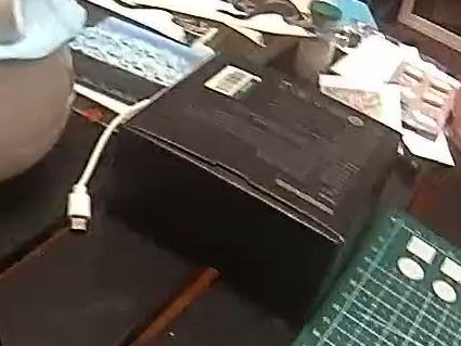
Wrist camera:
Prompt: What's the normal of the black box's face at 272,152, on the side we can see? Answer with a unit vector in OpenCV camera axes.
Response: (0.23, -0.80, -0.55)

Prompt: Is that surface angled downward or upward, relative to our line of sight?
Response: Upward

